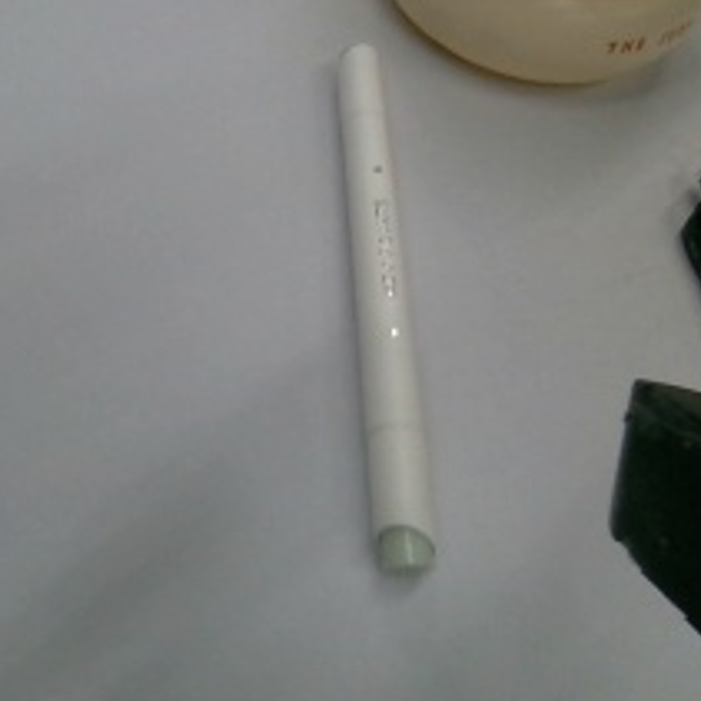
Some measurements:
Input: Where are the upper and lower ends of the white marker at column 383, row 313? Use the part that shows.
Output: column 356, row 45 and column 407, row 570
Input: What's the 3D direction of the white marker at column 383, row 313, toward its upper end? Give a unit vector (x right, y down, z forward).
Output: x=-0.07, y=-0.89, z=0.45
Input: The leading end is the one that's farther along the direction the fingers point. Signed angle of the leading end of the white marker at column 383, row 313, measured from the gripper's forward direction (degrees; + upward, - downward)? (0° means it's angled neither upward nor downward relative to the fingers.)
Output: 47
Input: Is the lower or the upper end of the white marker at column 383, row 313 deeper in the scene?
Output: the upper end
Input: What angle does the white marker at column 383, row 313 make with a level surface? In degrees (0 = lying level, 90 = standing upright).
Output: 1°
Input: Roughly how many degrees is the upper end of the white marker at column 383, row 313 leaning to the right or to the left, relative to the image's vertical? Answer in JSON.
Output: {"direction": "left", "degrees": 6}
